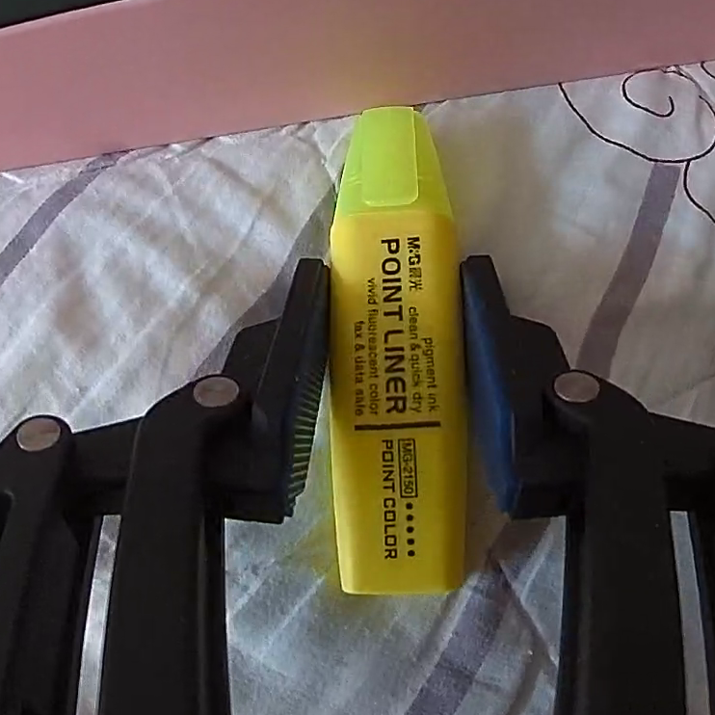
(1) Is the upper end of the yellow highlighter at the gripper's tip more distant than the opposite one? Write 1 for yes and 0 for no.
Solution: 1
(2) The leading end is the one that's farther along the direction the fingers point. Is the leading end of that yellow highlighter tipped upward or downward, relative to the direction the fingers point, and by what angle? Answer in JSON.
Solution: {"direction": "up", "degrees": 42}
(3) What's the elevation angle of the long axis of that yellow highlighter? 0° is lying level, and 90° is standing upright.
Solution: 7 degrees
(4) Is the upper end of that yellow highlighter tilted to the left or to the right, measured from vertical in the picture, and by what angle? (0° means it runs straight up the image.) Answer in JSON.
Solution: {"direction": "left", "degrees": 1}
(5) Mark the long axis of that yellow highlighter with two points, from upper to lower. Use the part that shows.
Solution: (x=391, y=107) and (x=402, y=594)
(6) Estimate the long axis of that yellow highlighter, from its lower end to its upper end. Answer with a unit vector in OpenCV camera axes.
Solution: x=0.00, y=-0.98, z=0.19
